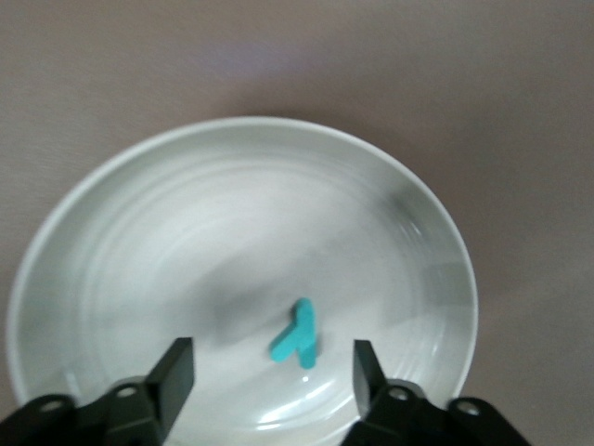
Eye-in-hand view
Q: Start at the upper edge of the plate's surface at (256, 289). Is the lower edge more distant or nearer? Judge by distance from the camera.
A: More distant
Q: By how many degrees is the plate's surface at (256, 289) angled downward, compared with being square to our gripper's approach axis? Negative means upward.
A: 10
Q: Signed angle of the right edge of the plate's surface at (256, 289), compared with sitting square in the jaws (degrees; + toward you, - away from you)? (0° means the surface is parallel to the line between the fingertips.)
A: -7
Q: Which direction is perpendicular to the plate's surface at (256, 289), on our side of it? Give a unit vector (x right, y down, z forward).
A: (0.12, 0.27, -0.95)
